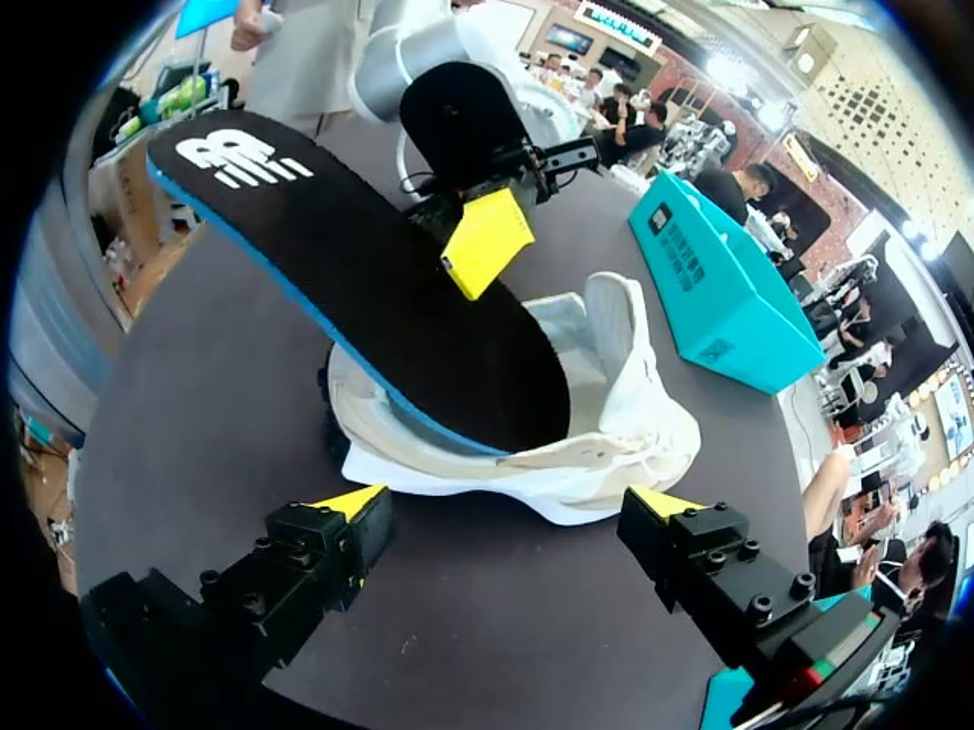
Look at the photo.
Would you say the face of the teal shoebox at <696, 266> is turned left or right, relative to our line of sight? left
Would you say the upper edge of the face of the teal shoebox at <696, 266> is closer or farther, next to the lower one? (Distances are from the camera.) farther
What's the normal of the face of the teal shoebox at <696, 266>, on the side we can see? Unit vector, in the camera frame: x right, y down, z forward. x=-0.95, y=-0.23, z=-0.21
